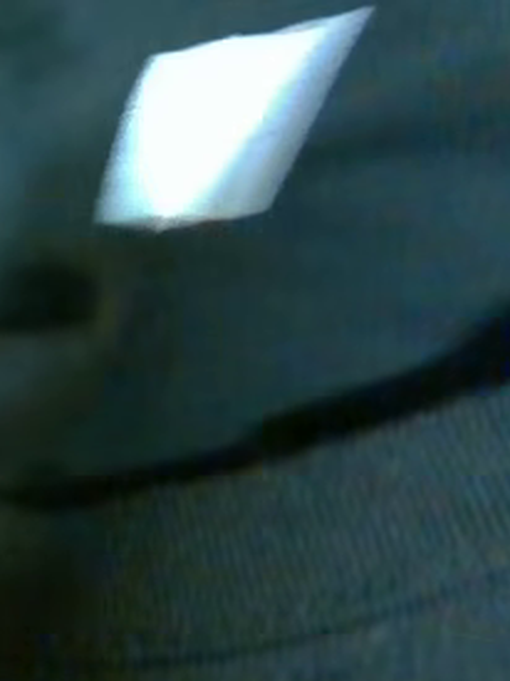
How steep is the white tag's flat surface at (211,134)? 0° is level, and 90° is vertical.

2 degrees

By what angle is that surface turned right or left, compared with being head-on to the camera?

3 degrees right

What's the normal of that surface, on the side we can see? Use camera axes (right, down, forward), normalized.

(0.10, 0.07, -0.99)

